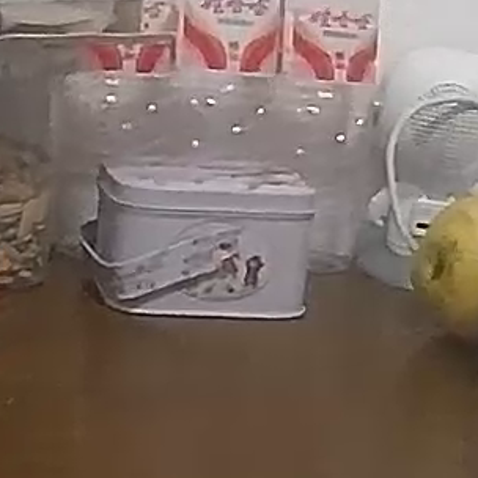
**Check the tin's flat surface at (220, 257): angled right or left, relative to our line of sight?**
right

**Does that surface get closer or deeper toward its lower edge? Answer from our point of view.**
deeper

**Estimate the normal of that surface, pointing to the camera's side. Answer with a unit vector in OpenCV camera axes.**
(0.32, 0.21, -0.92)

